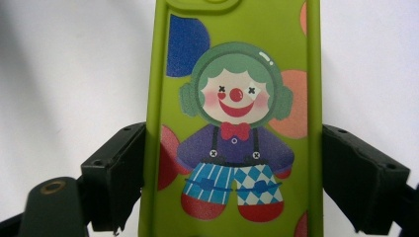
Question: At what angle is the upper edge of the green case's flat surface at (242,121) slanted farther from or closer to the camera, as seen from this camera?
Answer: Farther from the camera by 3°.

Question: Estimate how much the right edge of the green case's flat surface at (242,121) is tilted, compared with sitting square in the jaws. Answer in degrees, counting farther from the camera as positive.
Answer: -2

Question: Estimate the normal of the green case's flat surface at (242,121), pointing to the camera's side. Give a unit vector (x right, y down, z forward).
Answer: (-0.03, -0.07, -1.00)

